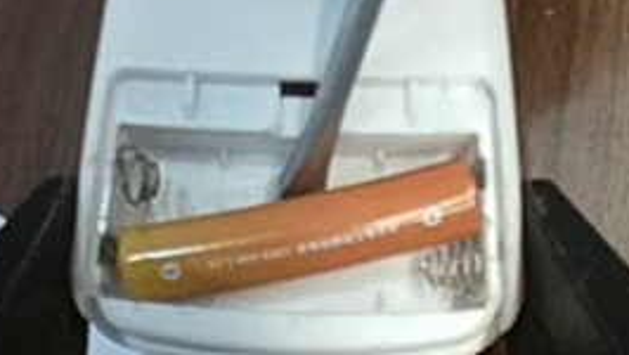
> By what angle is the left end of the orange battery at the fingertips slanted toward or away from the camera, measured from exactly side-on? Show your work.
Ends: left column 115, row 269; right column 479, row 194
Axis, right to left (right, down, forward): (-0.98, 0.21, -0.06)
Result: Toward by 1°
